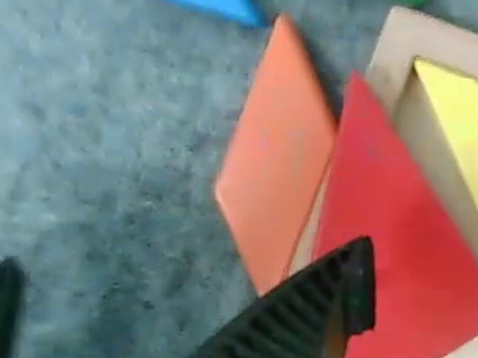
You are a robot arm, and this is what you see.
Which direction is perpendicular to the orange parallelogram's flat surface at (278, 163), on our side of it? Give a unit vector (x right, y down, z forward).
(-0.44, 0.07, -0.90)

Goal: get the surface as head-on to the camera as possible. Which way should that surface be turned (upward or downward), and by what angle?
turn it up by 3 degrees

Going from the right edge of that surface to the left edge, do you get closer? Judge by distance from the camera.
nope

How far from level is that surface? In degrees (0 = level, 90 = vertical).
4 degrees

